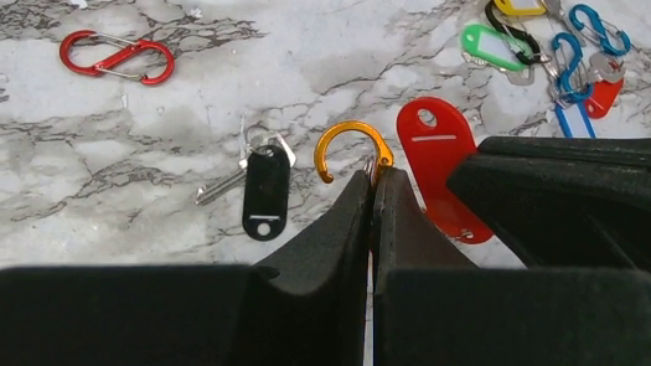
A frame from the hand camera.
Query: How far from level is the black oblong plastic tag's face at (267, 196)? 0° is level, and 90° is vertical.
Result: 3 deg
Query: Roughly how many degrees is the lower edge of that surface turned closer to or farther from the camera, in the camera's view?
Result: closer by 3 deg
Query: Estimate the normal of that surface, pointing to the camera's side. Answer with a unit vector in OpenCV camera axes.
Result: [0.15, -0.07, -0.99]
